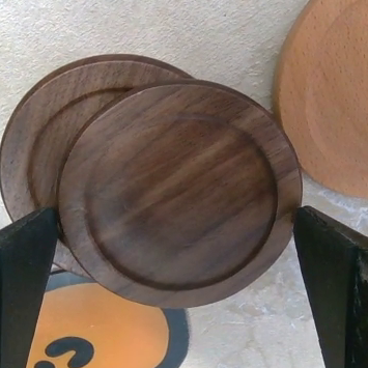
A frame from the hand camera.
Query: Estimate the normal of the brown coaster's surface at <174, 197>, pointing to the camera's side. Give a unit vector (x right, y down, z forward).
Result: (0.13, 0.38, -0.92)
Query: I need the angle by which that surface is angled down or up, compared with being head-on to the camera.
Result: down by 24 degrees
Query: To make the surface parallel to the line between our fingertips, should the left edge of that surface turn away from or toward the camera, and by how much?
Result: turn it away from the camera by 7 degrees
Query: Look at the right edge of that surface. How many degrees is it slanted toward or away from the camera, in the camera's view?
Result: away by 7 degrees
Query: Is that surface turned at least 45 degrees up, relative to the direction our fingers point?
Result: no
